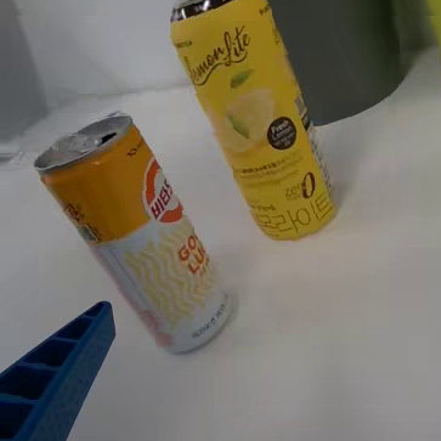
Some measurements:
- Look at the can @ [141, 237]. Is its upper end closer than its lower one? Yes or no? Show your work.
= Ends: upper [77, 130]; lower [204, 342]
Axis, lower to upper (right, down, forward): x=-0.39, y=-0.79, z=-0.47
Result: Yes.
